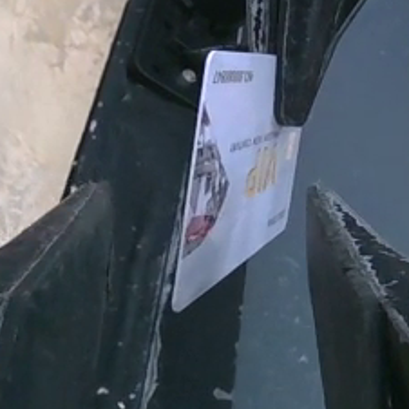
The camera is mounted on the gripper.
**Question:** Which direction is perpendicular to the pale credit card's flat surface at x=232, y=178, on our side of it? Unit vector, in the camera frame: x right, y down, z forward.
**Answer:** x=0.91, y=0.20, z=-0.37

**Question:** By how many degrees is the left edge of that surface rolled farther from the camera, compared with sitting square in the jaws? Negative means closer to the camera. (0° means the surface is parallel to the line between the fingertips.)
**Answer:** -67

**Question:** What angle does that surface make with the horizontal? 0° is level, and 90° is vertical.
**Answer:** 44°

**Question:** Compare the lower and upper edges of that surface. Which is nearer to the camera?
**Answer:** Upper

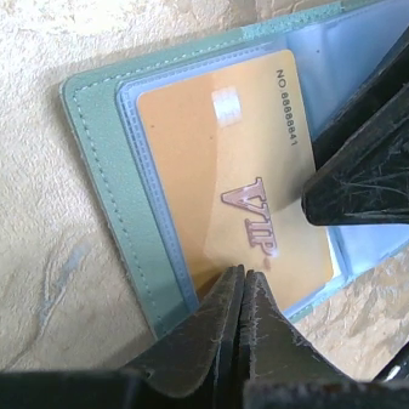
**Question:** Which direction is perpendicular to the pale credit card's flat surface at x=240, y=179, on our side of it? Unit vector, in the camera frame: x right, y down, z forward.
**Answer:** x=0.43, y=0.16, z=-0.89

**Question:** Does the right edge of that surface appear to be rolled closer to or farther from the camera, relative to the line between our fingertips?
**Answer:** Farther

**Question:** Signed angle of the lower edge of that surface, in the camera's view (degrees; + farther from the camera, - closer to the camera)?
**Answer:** 7

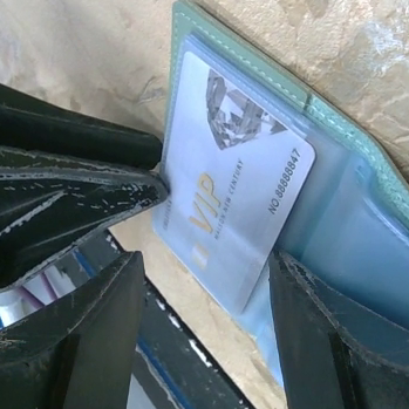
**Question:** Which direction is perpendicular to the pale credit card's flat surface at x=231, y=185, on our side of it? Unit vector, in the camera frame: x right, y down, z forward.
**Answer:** x=-0.76, y=0.39, z=-0.53

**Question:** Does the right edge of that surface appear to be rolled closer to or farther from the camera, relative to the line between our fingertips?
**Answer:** Closer

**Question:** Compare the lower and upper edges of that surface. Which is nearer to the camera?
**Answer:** Upper

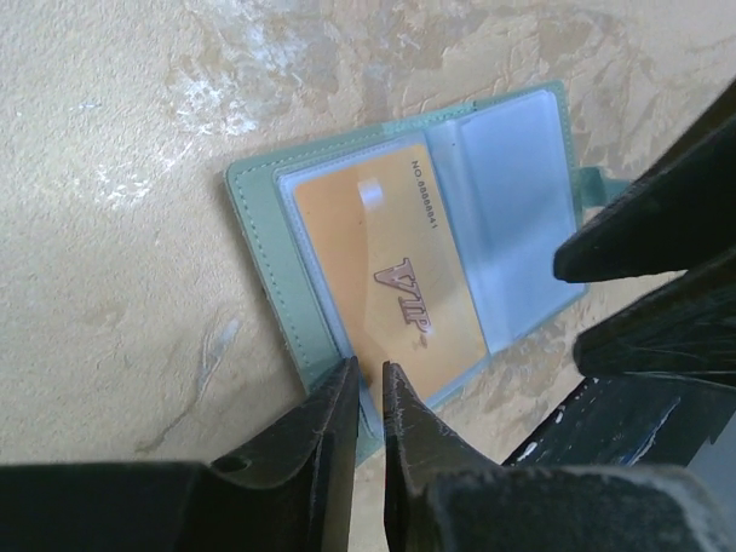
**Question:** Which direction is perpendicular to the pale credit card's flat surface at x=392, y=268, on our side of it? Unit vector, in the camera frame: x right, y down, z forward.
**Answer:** x=0.51, y=0.01, z=-0.86

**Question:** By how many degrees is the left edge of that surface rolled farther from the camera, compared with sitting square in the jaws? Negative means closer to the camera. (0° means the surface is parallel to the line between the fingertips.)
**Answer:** -33

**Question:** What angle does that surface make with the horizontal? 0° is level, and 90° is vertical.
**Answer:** 2°

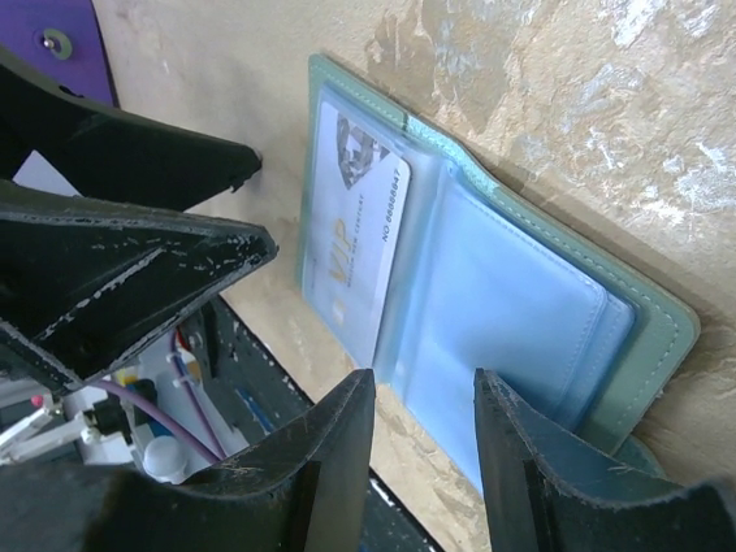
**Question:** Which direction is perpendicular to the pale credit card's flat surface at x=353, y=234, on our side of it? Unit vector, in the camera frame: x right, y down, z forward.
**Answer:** x=-0.86, y=0.19, z=-0.47

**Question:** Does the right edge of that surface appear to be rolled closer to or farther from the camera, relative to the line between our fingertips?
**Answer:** Closer

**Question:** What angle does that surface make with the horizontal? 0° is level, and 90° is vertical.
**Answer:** 5°

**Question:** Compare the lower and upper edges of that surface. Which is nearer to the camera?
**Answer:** Upper

